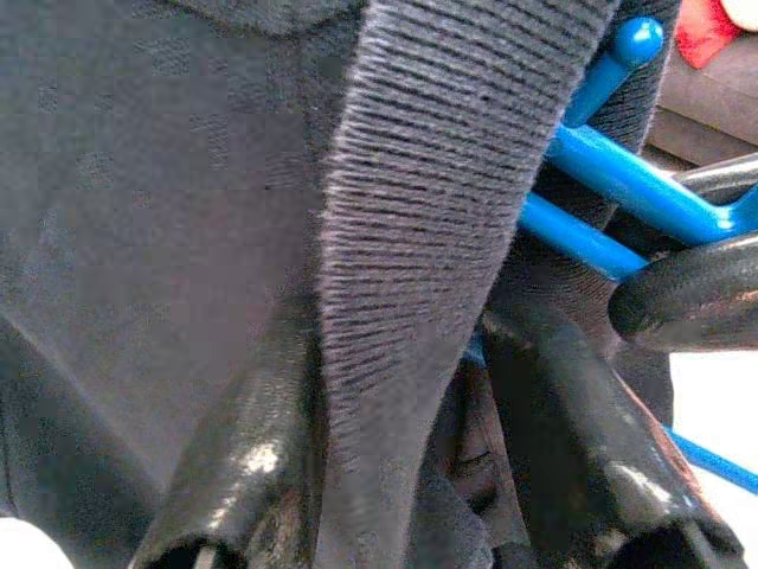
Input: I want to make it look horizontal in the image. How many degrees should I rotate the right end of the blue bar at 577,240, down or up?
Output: turn it 30° up
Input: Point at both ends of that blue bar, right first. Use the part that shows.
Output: 638,275 and 520,207
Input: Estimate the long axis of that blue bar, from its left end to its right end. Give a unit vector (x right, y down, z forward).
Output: [0.87, 0.49, 0.02]
